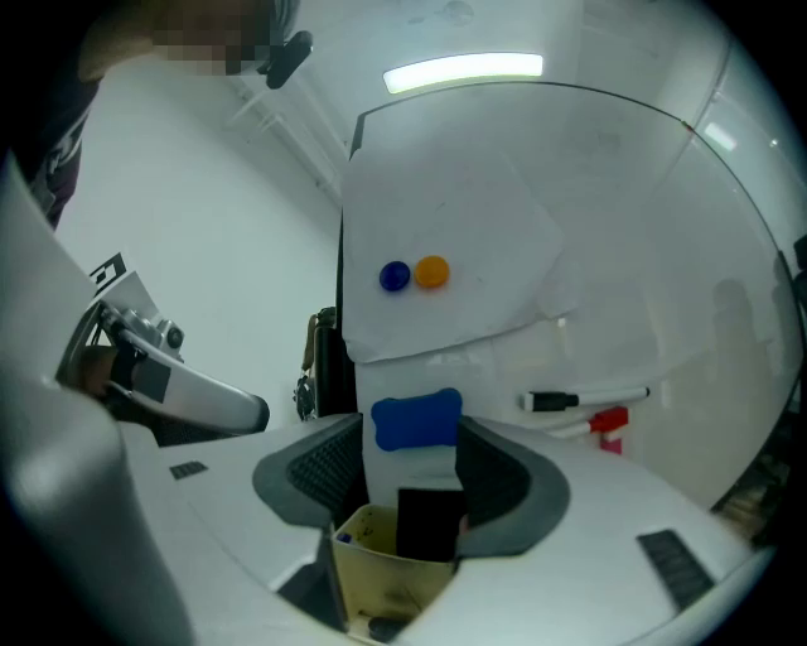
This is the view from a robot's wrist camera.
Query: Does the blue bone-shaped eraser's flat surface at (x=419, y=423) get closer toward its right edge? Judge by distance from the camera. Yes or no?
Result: Yes.
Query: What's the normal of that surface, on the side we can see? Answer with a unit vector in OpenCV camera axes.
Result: (-0.36, -0.29, -0.89)
